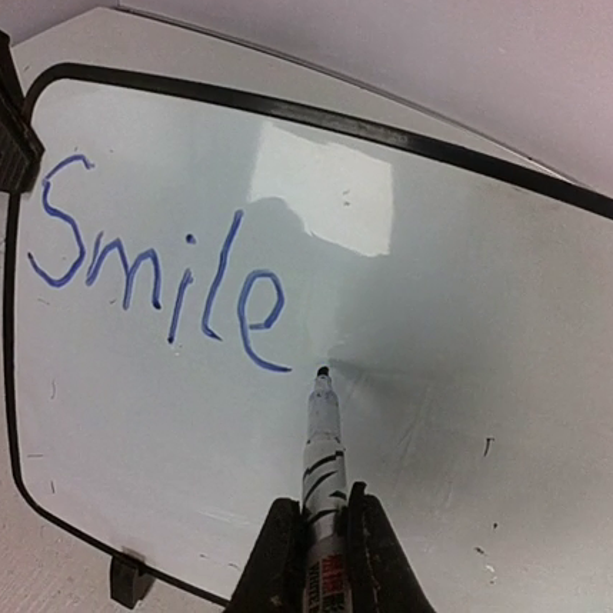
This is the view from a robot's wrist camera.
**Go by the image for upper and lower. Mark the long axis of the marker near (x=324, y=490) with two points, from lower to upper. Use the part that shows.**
(x=326, y=612) and (x=323, y=367)

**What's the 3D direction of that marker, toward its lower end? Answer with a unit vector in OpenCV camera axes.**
(-0.03, 0.28, -0.96)

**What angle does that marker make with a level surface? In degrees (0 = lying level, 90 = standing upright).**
37 degrees.

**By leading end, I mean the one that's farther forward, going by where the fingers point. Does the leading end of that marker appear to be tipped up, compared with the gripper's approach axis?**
No.

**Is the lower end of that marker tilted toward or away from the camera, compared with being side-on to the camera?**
Toward.

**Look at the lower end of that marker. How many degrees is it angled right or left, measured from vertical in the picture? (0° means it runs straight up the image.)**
Right by 1 degree.

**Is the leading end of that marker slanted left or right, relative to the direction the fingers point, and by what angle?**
0 degrees.

